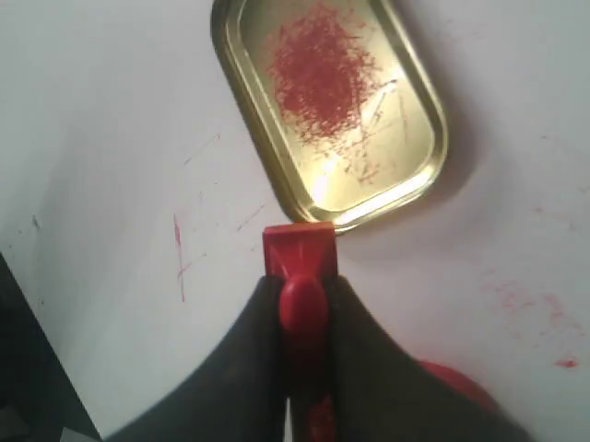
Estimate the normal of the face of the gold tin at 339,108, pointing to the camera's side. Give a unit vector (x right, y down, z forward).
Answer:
x=-0.58, y=0.08, z=-0.81
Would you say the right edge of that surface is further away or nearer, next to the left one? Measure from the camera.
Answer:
nearer
